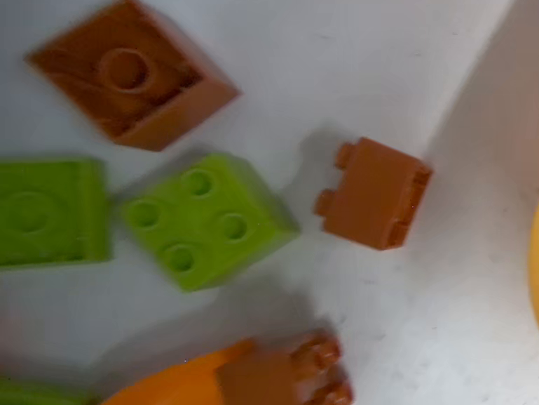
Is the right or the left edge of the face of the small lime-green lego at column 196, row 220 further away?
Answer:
Left.
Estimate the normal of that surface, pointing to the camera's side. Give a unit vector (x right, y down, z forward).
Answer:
x=-0.38, y=-0.02, z=-0.93
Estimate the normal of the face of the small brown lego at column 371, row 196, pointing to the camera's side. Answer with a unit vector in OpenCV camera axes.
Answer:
x=-0.39, y=-0.04, z=-0.92
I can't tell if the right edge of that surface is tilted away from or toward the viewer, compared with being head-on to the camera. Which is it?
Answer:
Toward.
